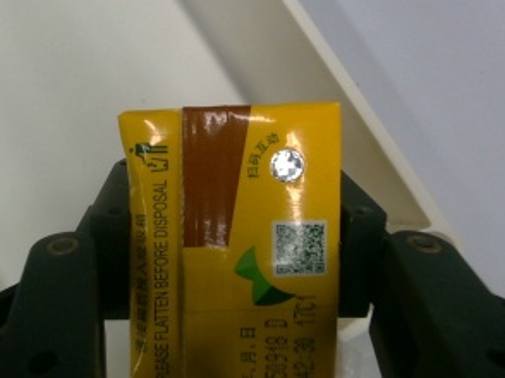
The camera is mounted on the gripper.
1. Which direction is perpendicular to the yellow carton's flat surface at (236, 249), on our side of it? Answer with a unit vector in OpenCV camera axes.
(0.12, 0.09, -0.99)
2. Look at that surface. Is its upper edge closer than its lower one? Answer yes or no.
Yes.
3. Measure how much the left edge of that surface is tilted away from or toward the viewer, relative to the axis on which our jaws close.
1 degree away.
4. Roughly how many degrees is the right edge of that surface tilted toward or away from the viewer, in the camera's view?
5 degrees away.
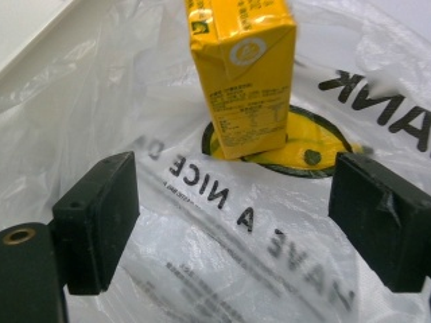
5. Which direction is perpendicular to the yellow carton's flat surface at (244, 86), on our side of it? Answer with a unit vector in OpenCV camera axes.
(0.13, 0.89, -0.43)
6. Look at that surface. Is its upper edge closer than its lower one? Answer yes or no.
Yes.
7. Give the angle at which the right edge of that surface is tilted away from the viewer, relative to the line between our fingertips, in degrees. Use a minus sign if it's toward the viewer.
8
